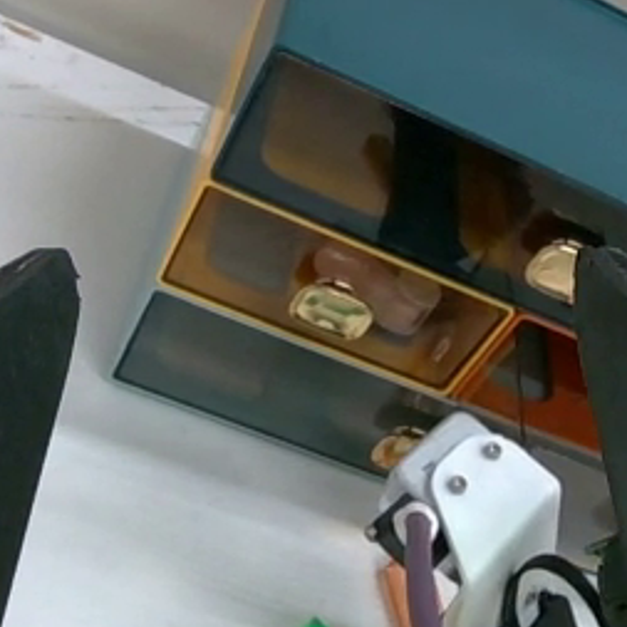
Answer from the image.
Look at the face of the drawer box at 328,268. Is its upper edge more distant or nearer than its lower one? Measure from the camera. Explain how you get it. Normal (right, down, forward): x=-0.08, y=0.68, z=-0.73
Result: nearer
